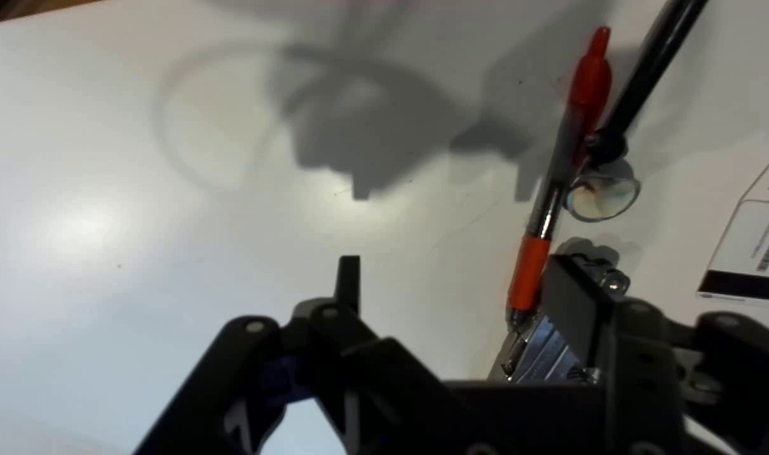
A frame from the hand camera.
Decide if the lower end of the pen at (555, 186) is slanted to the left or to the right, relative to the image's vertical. left
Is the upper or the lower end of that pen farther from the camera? lower
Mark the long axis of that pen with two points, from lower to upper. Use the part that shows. (507, 326) and (609, 27)
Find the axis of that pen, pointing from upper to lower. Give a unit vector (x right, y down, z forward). (-0.19, 0.92, 0.34)
